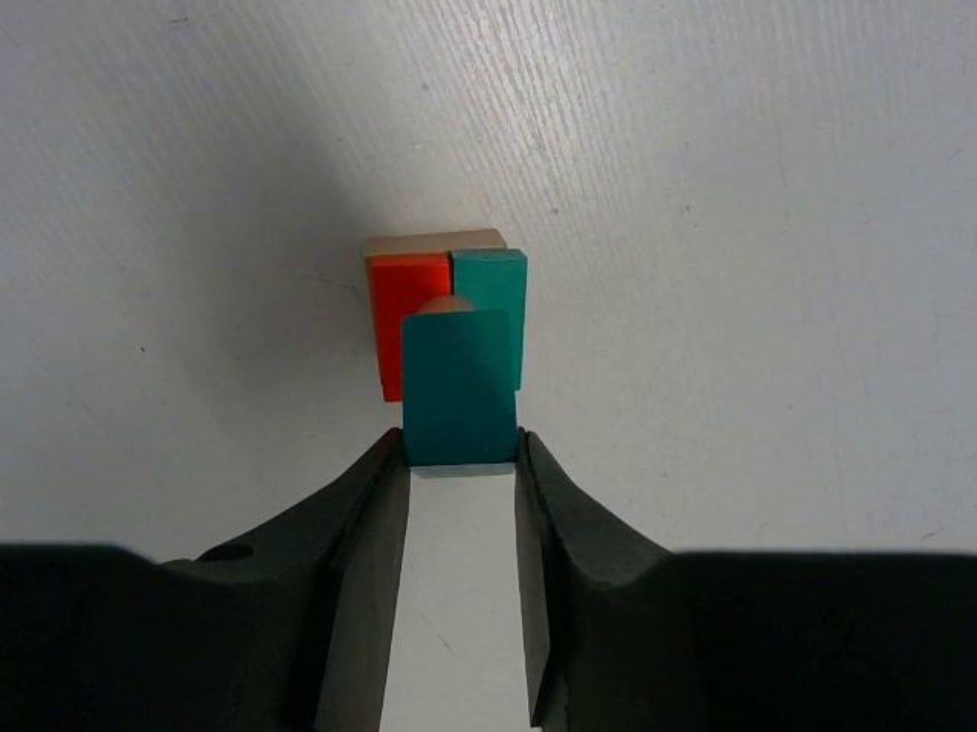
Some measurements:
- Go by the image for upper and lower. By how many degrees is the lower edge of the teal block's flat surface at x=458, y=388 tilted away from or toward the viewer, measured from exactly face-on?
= Toward by 7°.
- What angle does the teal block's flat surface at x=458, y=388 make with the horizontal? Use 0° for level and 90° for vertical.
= 35°.
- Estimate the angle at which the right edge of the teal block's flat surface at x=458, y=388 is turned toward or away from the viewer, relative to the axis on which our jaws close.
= Toward by 1°.
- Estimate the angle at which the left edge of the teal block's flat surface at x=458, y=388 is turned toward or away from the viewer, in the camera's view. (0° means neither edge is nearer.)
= Away by 3°.
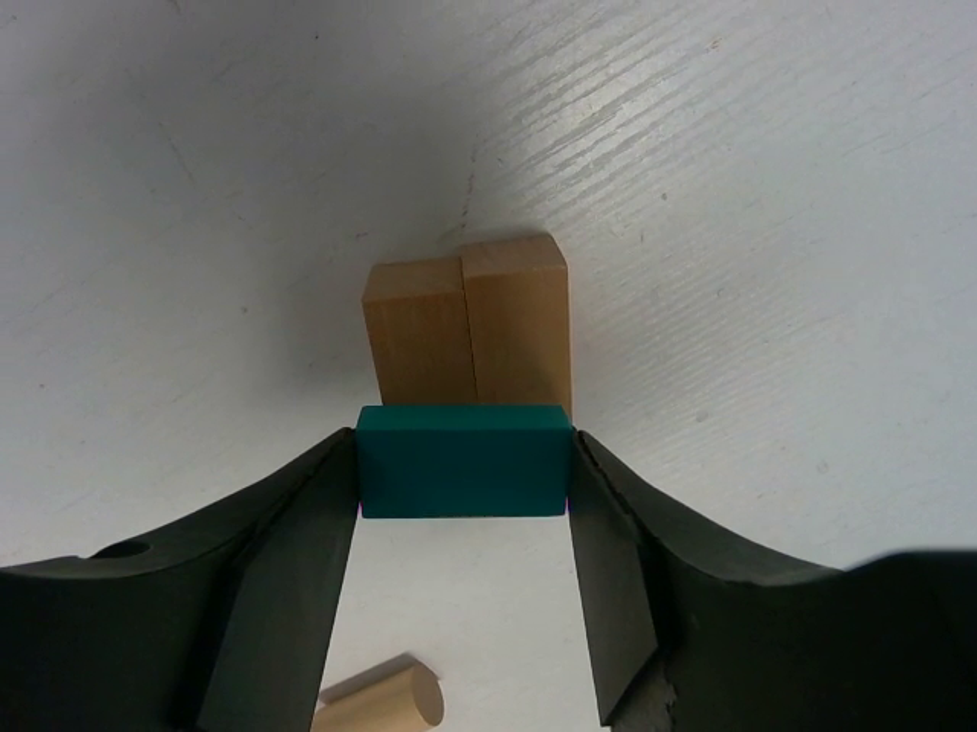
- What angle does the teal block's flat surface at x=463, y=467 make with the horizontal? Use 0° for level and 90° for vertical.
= 8°.
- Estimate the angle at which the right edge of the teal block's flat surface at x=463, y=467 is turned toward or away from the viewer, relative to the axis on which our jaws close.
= Away by 3°.
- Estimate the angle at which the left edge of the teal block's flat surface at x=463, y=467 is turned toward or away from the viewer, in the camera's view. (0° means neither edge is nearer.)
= Toward by 1°.
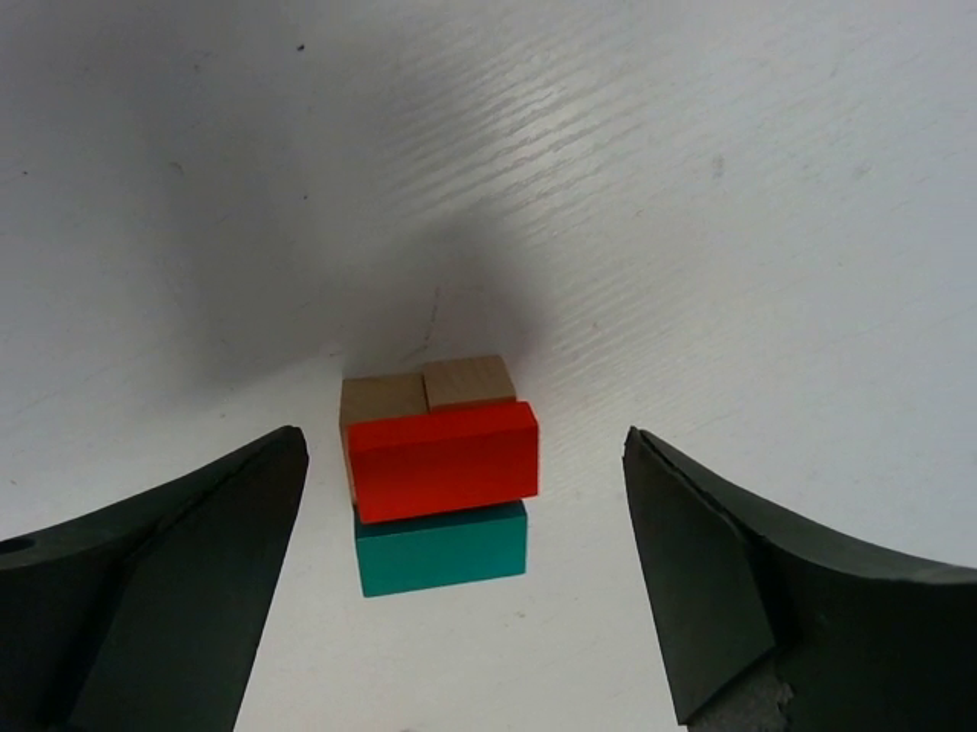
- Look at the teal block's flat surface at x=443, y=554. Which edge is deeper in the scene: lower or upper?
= Lower.
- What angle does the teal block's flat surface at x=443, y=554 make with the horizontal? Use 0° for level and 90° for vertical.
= 2°.
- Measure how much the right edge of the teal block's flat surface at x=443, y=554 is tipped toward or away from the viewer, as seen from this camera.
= Away by 11°.
